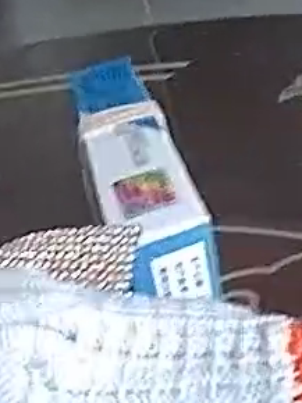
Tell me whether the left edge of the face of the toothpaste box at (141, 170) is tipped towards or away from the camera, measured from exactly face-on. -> Away.
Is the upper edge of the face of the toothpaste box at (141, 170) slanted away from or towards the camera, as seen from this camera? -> Away.
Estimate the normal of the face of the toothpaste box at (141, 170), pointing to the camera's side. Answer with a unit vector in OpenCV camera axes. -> (-0.26, -0.85, -0.46)
